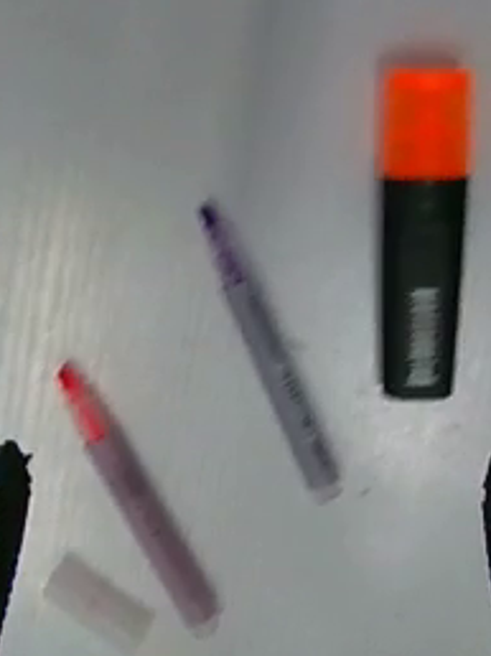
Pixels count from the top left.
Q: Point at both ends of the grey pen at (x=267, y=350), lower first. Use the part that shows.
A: (x=331, y=498) and (x=203, y=202)
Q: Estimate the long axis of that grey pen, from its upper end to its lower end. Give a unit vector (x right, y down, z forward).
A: (0.39, 0.90, 0.18)
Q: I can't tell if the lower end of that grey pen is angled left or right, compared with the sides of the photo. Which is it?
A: Right
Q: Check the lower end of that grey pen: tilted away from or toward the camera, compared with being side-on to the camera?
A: Away from the camera
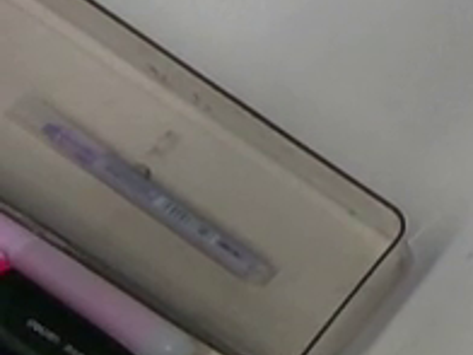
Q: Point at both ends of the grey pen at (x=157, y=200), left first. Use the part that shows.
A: (x=30, y=112) and (x=268, y=279)
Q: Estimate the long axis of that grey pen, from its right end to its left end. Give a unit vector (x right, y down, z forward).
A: (-0.73, -0.58, 0.36)
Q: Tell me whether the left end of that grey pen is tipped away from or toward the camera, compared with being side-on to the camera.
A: Away from the camera
